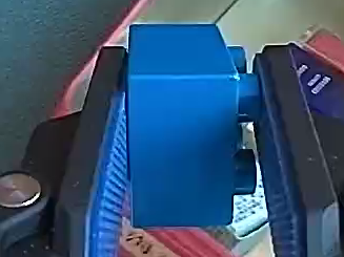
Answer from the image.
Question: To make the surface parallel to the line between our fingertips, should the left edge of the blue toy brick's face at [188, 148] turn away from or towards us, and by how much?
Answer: turn it towards us by 1 deg

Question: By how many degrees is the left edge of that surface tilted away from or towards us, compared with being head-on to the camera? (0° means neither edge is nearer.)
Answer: away by 1 deg

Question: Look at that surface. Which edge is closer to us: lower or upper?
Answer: upper

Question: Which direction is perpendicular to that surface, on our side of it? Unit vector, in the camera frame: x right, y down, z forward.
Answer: [-0.03, 0.35, -0.94]

